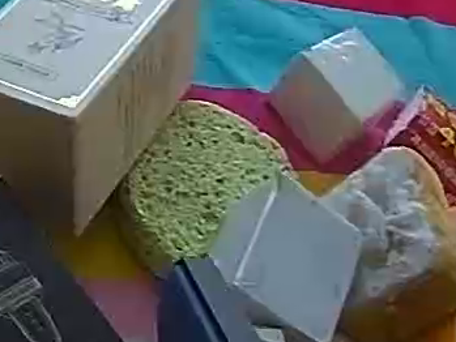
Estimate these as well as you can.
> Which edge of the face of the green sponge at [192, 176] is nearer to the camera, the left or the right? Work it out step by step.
Normal (right, down, forward): x=0.49, y=-0.51, z=-0.71
Result: left
